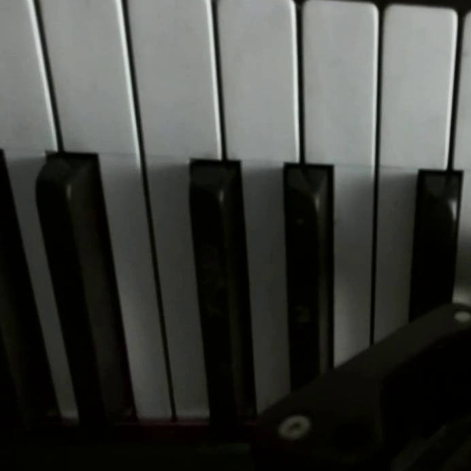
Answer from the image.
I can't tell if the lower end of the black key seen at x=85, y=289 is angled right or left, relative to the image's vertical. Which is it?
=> right
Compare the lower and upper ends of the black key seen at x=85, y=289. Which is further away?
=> lower
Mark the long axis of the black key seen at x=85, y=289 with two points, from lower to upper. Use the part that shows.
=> x=107, y=425 and x=64, y=153
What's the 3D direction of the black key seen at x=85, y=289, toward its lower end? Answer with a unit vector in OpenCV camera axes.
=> (0.05, 0.94, 0.34)
